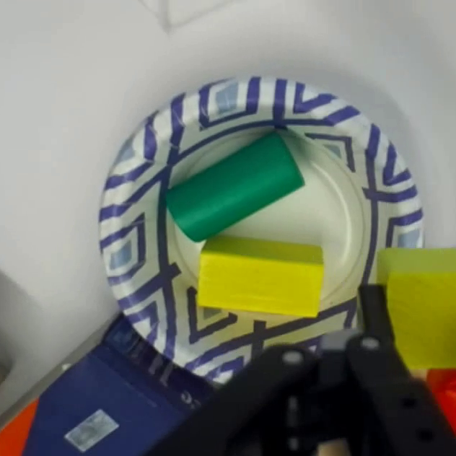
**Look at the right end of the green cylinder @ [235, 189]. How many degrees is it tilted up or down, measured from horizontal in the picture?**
Up by 30 deg.

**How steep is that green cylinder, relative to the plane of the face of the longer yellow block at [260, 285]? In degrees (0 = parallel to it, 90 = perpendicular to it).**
3 deg.

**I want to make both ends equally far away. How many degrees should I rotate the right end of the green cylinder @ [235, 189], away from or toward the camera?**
Turn it away from the camera by 16 deg.

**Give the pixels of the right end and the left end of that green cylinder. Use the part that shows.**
[293, 155] and [176, 223]

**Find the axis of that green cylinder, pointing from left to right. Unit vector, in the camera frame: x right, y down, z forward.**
x=0.82, y=-0.48, z=-0.32

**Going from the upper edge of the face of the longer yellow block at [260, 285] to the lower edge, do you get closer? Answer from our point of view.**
No.

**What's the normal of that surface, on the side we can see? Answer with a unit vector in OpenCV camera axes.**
x=-0.14, y=0.30, z=-0.94

